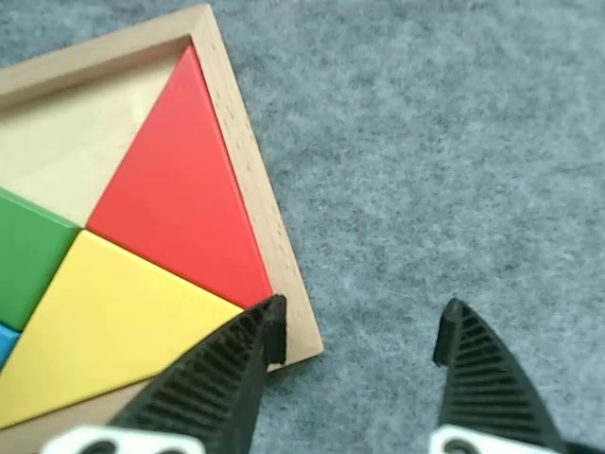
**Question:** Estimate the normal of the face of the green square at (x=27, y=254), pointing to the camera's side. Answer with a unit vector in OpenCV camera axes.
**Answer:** [-0.04, -0.15, -0.99]

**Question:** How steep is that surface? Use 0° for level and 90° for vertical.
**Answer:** 1 deg

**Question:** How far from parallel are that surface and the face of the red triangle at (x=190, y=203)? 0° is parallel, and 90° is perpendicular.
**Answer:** 1 deg

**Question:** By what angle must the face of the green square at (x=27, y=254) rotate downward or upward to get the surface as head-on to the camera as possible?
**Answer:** turn it 7 deg down

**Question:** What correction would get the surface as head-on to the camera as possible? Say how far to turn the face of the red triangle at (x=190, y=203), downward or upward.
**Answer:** turn it 13 deg down

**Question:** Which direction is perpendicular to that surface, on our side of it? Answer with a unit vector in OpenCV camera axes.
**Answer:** [-0.02, -0.17, -0.99]

